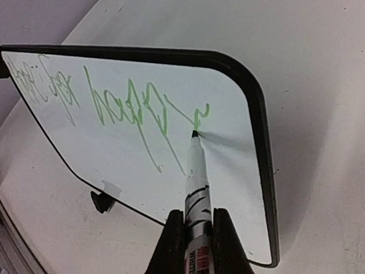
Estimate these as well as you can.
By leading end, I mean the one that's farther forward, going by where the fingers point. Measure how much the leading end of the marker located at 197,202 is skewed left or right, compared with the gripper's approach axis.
left by 1°
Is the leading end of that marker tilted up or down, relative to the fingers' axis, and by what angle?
down by 10°
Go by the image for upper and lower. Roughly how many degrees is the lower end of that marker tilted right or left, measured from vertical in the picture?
right by 2°
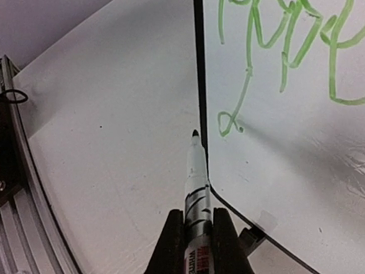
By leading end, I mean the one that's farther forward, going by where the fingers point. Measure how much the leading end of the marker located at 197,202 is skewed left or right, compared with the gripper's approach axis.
left by 1°
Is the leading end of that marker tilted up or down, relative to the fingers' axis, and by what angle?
down by 2°
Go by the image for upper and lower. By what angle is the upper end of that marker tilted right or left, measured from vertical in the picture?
left by 1°
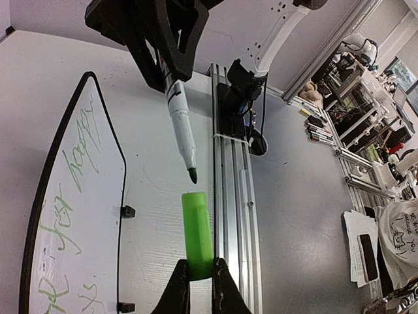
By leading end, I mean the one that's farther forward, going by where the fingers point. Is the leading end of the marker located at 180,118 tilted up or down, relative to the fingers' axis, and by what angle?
up by 49°
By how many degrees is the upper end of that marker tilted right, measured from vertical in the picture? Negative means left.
-14
